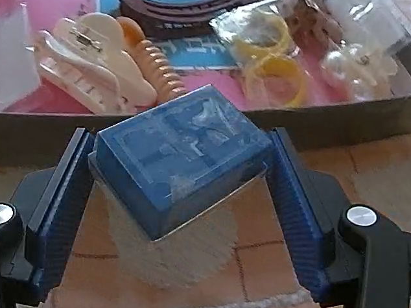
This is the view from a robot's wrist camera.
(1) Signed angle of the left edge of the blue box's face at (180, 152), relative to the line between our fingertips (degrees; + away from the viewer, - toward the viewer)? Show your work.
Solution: Normal (right, down, forward): x=0.19, y=-0.59, z=-0.78
Line between the fingertips: x=1.00, y=-0.01, z=0.08
Result: -7
